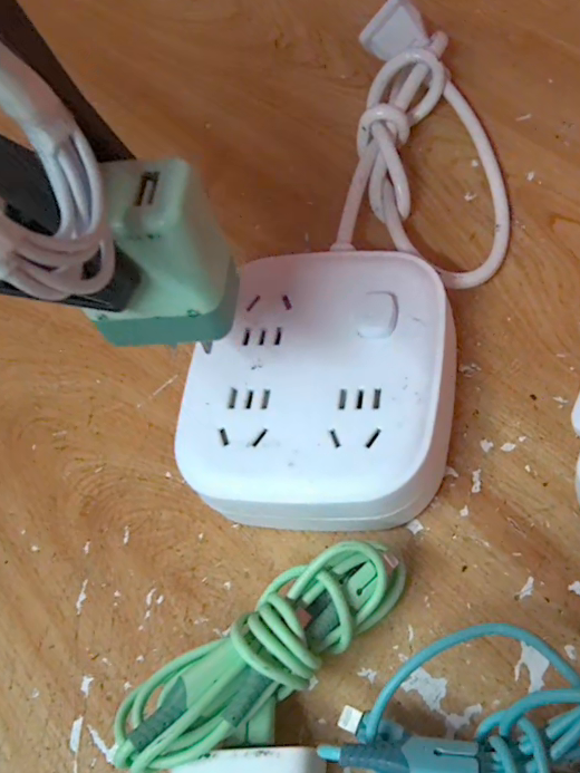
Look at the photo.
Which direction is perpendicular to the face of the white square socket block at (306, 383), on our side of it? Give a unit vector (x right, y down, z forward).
[-0.35, -0.47, -0.81]
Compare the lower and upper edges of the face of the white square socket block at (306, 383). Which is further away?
The upper edge
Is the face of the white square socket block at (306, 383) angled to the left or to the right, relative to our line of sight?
To the left
